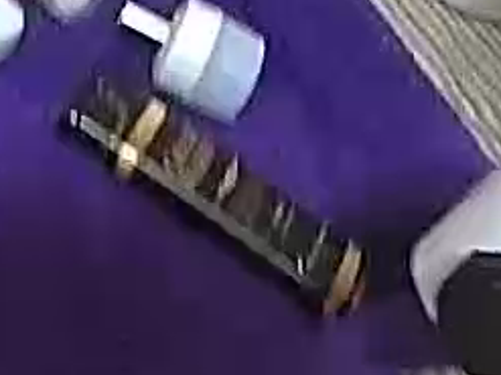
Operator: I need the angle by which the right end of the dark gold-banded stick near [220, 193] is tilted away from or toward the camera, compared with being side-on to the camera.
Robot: away by 5 degrees
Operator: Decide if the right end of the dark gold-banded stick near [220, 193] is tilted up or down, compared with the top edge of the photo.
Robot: down
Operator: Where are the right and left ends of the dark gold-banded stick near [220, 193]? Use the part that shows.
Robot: [359, 300] and [77, 91]
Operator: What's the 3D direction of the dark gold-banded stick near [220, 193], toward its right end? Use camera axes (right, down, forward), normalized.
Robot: x=0.81, y=0.57, z=0.11
